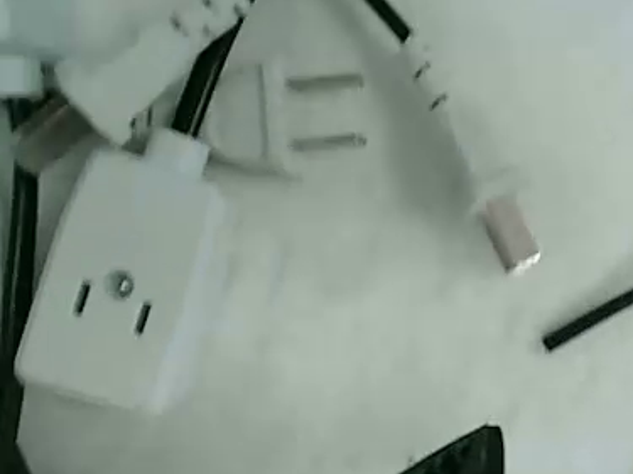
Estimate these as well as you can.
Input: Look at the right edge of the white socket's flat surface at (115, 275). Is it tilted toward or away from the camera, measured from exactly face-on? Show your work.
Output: Normal (right, down, forward): x=-0.13, y=-0.13, z=-0.98
Result: Toward the camera
